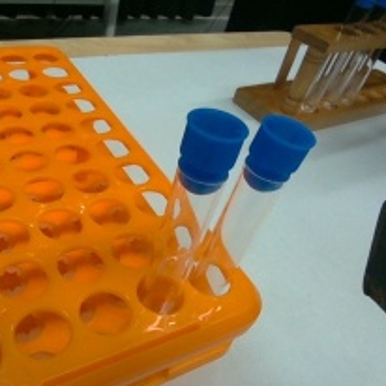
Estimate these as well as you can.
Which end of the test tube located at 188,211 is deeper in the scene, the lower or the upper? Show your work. Ends: upper 220,110; lower 155,312
Axis, lower to upper (right, down, forward): [0.22, -0.71, -0.67]
Result: the lower end
